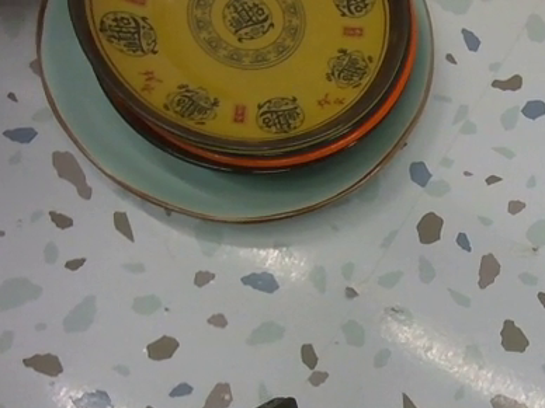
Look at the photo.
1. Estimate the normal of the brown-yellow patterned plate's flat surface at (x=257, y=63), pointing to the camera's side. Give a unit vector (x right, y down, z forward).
x=-0.12, y=-0.35, z=-0.93
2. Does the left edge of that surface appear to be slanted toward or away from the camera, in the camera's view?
away
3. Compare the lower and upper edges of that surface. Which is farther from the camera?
upper
